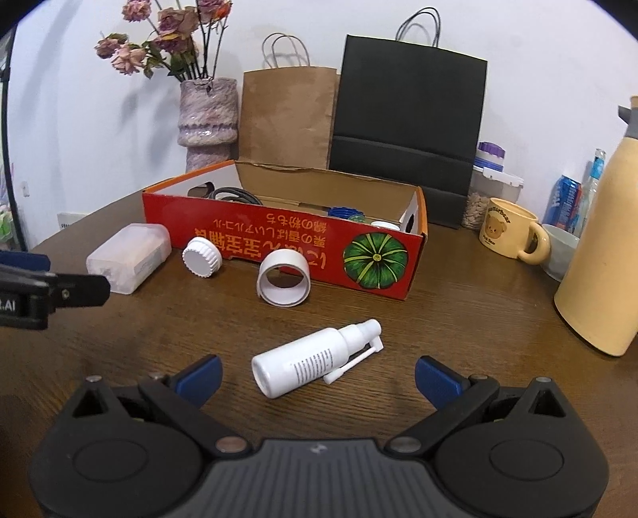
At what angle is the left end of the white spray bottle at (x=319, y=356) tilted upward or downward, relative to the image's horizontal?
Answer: downward by 21 deg
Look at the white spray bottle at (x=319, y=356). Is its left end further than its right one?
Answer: no
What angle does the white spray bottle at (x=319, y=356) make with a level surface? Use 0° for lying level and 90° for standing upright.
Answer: 8 deg
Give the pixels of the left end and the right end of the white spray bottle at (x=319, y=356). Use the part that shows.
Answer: (x=254, y=380) and (x=383, y=331)
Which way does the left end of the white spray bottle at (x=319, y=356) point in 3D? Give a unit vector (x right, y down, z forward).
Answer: (-0.77, 0.10, -0.63)
